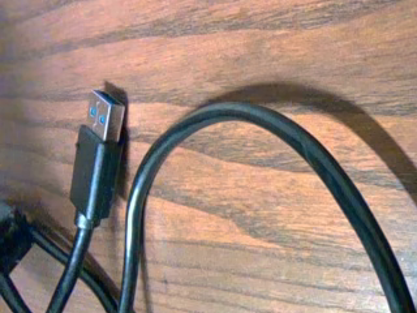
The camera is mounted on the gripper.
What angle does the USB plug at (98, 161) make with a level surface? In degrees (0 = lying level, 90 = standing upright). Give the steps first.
Ends: upper (106, 93); lower (89, 228)
Axis, lower to upper (right, down, forward): [0.23, -0.90, -0.36]
Up: [-0.80, 0.16, -0.58]
Result: 7°.
